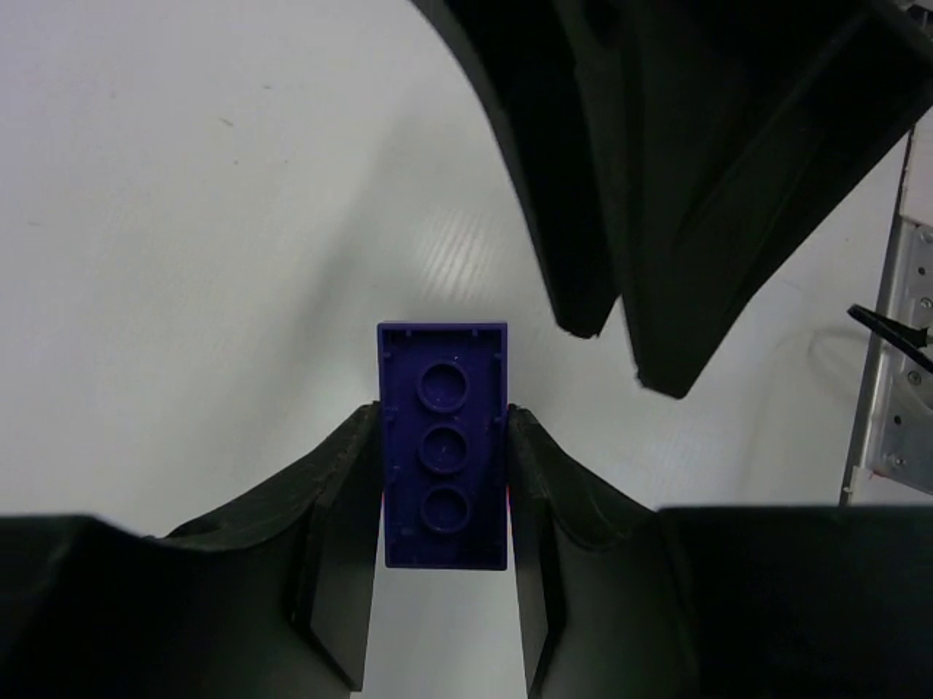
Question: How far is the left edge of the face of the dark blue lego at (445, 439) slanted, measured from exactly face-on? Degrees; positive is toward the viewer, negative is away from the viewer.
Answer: -4

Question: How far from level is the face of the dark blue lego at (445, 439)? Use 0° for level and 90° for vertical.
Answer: 17°

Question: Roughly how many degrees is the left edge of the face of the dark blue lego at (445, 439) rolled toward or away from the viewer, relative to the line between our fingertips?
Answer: away by 1°

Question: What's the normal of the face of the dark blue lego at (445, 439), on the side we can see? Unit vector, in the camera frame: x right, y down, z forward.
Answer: (-0.03, 0.02, -1.00)

